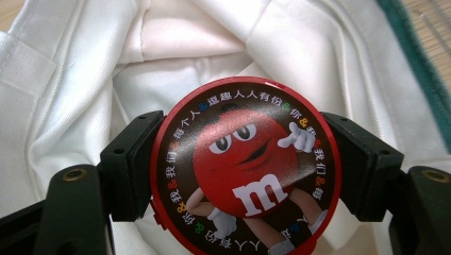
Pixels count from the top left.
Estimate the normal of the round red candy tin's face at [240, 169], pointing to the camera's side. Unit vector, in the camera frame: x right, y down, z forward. x=-0.01, y=-0.14, z=-0.99
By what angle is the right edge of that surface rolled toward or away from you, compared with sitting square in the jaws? 1 degree toward
